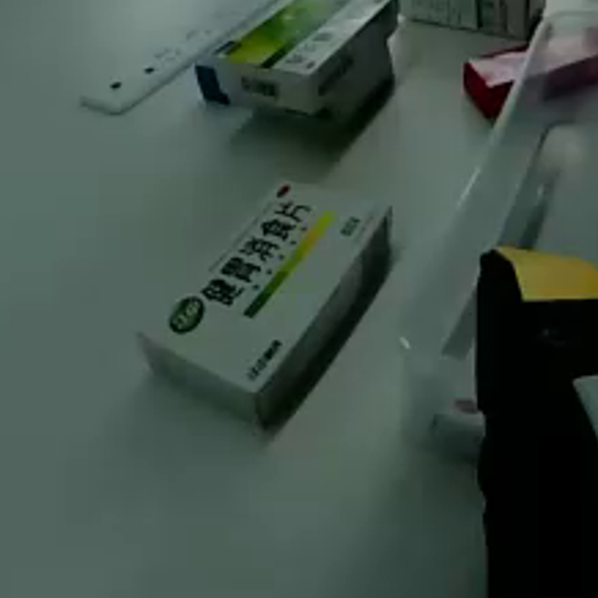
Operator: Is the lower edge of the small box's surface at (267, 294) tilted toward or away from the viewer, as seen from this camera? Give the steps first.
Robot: Normal (right, down, forward): [-0.12, -0.61, -0.78]
Result: toward
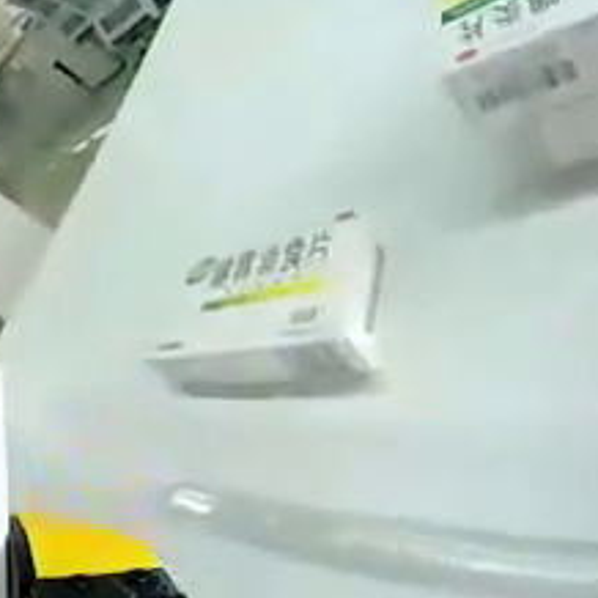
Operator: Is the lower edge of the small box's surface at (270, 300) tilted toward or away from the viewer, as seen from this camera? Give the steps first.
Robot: Normal (right, down, forward): [-0.57, -0.51, -0.65]
Result: toward
